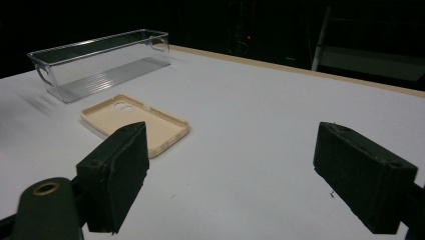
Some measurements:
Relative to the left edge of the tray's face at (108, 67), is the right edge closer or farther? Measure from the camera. Farther.
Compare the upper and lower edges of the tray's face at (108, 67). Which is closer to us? Upper.
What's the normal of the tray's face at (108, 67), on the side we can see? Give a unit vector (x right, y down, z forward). x=0.80, y=0.39, z=-0.45
